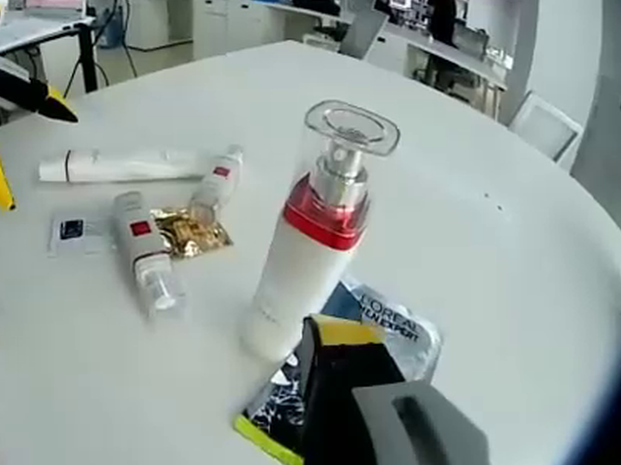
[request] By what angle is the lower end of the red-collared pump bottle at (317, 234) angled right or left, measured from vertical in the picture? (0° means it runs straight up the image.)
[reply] left by 22°
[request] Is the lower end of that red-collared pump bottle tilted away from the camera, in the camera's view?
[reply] yep
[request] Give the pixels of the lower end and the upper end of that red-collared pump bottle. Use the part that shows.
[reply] (258, 354) and (358, 107)
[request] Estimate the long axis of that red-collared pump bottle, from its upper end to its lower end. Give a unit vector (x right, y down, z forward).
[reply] (-0.30, 0.77, 0.56)
